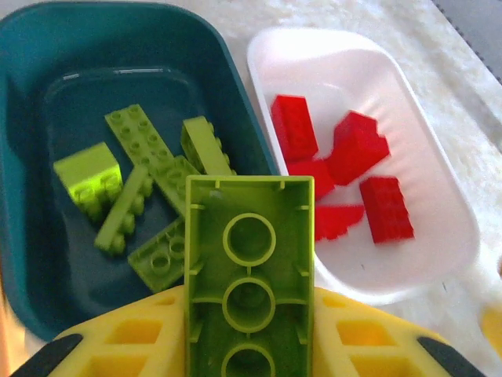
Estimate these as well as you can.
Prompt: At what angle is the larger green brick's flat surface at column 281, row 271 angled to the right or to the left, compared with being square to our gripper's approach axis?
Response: 3 degrees left

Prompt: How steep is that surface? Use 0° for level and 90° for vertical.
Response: 25 degrees

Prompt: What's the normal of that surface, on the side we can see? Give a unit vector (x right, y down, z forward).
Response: [-0.03, -0.14, -0.99]

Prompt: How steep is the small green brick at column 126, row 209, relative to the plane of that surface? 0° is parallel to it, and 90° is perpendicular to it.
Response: 21 degrees

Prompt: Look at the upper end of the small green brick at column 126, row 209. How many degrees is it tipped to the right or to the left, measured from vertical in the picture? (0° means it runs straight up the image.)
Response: 27 degrees right

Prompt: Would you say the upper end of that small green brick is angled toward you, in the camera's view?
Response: No

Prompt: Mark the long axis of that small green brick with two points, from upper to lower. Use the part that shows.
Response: column 147, row 168 and column 104, row 253

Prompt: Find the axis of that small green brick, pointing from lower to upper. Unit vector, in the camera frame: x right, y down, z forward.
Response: [0.27, -0.84, 0.48]

